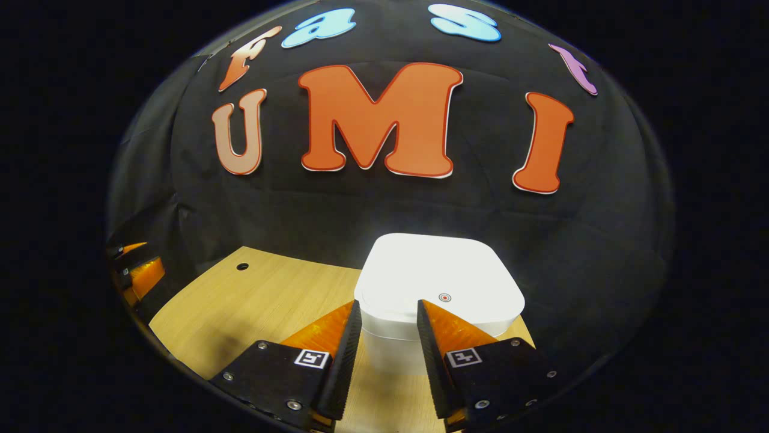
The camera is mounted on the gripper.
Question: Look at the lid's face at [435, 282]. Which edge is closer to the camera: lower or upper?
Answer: Lower

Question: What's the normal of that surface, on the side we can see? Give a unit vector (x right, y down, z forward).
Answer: x=0.05, y=-0.94, z=-0.35

